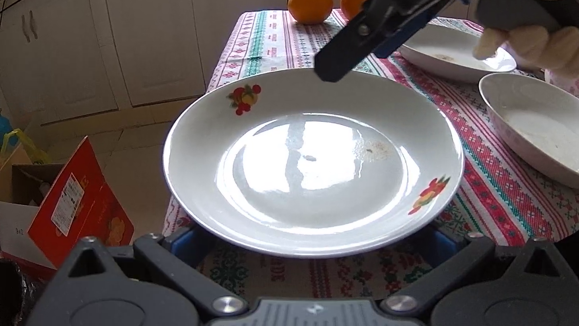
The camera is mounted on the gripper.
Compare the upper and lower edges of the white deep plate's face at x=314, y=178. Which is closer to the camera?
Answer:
The lower edge
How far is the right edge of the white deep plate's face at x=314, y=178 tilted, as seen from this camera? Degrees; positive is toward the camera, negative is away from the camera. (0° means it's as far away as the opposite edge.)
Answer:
1
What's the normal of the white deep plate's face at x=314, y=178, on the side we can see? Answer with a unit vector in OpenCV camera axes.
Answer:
(-0.07, -0.77, -0.63)
